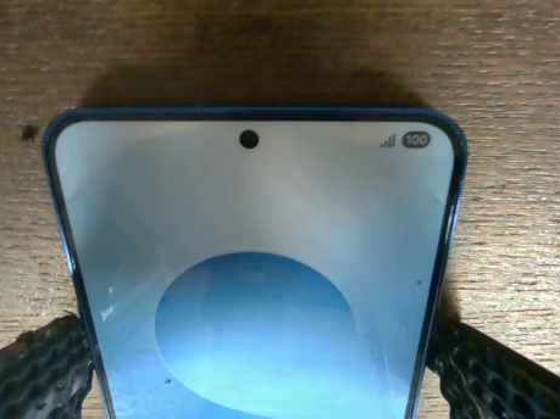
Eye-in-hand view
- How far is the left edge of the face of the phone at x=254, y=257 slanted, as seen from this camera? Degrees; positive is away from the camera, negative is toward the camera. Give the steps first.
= Normal (right, down, forward): [0.00, 0.41, -0.91]
Result: 4
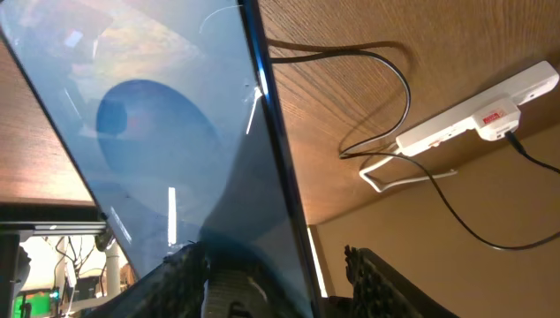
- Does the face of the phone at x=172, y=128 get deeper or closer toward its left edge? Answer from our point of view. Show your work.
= Normal (right, down, forward): [-0.31, 0.46, -0.83]
Result: Deeper.
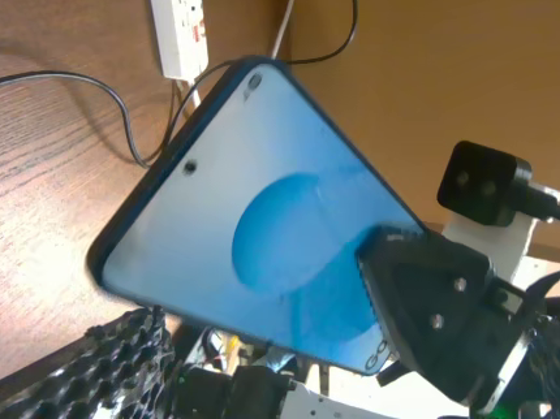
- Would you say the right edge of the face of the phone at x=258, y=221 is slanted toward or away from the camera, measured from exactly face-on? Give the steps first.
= Normal (right, down, forward): [0.55, 0.38, -0.74]
Result: Away.
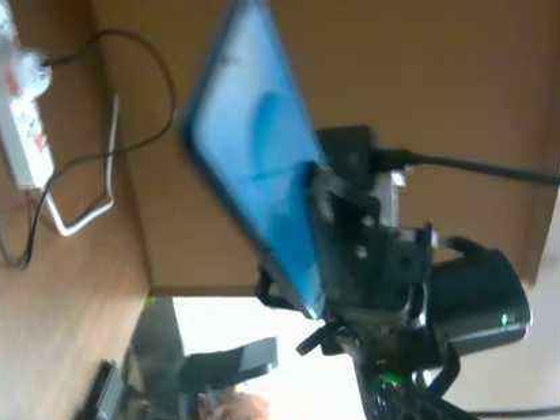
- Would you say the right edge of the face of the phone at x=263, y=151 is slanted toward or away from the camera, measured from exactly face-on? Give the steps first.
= Normal (right, down, forward): [0.92, 0.03, -0.39]
Result: Away.
